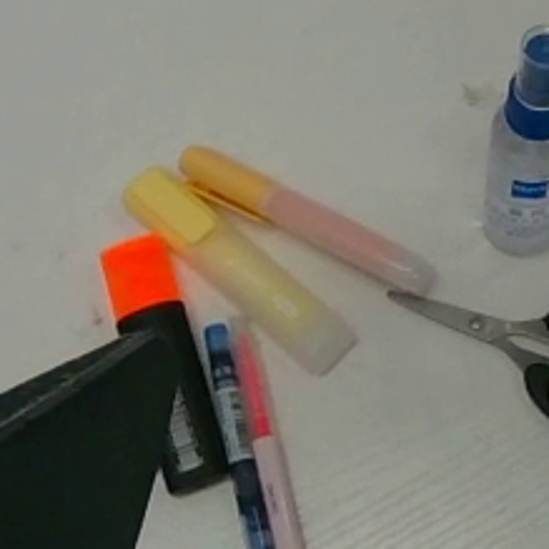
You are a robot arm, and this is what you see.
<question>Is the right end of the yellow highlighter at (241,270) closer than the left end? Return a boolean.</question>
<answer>true</answer>
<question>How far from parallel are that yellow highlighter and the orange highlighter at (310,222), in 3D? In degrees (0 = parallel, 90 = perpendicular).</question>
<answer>13°</answer>
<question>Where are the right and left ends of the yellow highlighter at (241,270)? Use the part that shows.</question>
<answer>(342,357) and (135,179)</answer>
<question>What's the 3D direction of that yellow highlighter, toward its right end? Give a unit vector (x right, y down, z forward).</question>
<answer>(0.73, 0.64, -0.26)</answer>
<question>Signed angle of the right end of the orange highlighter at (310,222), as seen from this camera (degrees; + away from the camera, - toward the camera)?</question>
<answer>-16</answer>
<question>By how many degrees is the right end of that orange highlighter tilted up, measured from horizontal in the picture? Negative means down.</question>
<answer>-27</answer>
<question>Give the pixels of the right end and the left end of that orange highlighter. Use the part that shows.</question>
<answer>(433,284) and (181,157)</answer>
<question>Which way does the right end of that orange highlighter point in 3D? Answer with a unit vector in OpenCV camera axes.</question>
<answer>(0.85, 0.44, -0.28)</answer>
